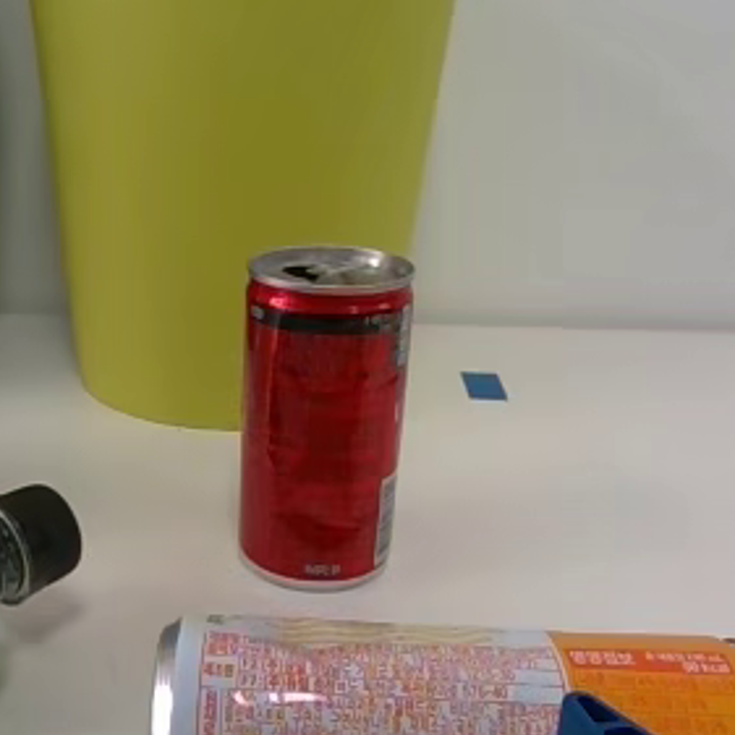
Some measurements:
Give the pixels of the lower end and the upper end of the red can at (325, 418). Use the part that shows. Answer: (320, 587) and (330, 247)
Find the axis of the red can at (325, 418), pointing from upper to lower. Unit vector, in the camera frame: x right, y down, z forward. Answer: [-0.04, 0.94, 0.34]
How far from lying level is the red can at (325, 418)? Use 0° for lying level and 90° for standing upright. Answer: 88 deg
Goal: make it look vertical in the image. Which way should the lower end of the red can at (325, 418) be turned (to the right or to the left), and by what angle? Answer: turn it to the right by 2 deg
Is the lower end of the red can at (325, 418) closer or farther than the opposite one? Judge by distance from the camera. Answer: farther
